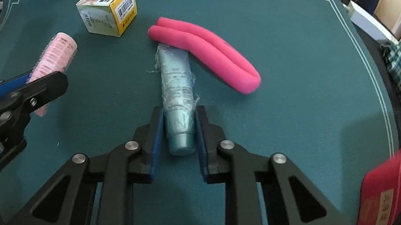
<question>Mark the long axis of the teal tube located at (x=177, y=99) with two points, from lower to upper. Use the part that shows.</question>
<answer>(x=184, y=155) and (x=171, y=41)</answer>
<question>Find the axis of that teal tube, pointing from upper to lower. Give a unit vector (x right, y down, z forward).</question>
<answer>x=0.17, y=0.89, z=-0.42</answer>
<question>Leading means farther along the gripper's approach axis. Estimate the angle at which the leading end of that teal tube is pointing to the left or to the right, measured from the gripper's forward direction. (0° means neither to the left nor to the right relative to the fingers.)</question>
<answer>7° left</answer>
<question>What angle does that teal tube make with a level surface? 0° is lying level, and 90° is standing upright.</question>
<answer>4°</answer>
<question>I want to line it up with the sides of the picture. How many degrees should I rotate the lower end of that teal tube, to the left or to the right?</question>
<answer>Turn it 6° left</answer>
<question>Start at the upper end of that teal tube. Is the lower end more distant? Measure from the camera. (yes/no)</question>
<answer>No</answer>
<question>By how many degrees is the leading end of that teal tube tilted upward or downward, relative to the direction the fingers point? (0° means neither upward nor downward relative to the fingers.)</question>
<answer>35° up</answer>
